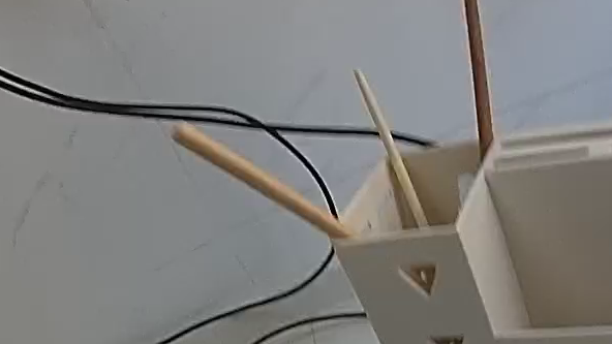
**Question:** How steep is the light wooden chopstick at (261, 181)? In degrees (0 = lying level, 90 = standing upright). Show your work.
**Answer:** Ends: right (349, 238); left (173, 126)
Axis, left to right (right, down, forward): x=0.72, y=0.51, z=0.47
Up: x=-0.43, y=-0.85, z=-0.32
Result: 62°.

